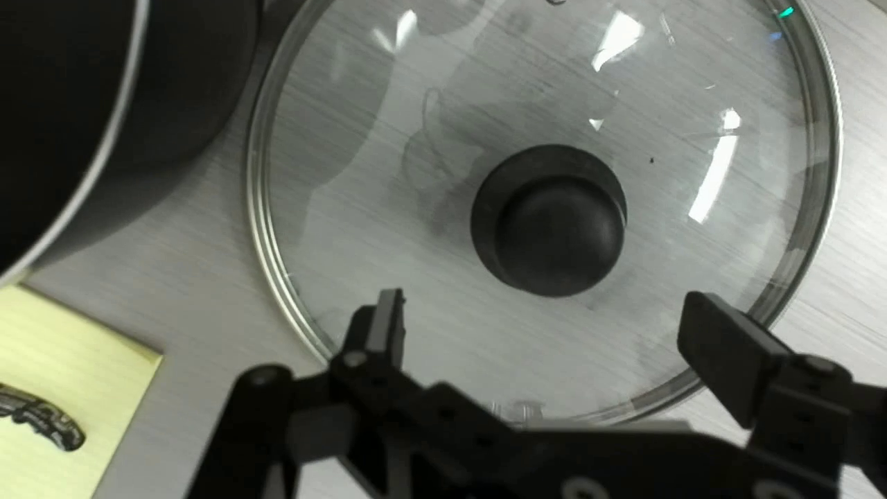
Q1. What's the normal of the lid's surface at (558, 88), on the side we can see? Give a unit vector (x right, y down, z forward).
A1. (-0.03, 0.32, -0.95)

